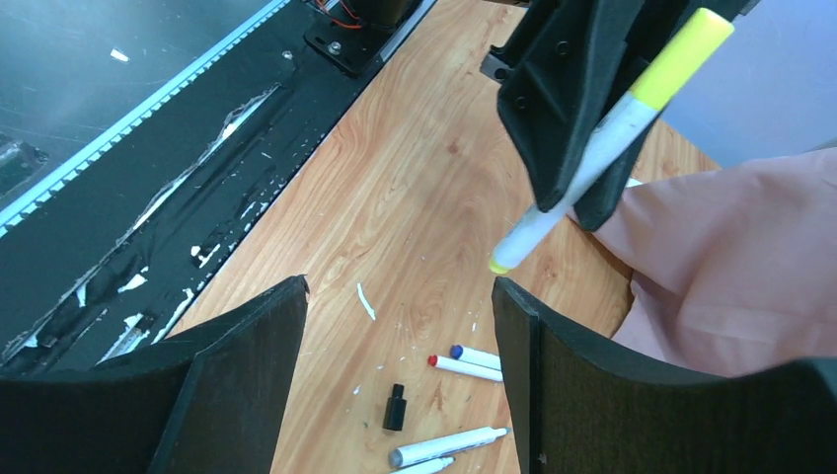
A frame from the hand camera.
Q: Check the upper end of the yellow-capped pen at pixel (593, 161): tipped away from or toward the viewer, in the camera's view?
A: Toward the viewer
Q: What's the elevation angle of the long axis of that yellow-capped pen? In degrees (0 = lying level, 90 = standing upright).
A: 68 degrees
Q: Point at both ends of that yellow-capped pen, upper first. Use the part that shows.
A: (718, 15) and (496, 275)
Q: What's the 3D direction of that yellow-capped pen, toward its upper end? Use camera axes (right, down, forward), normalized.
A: x=0.43, y=-0.68, z=-0.59
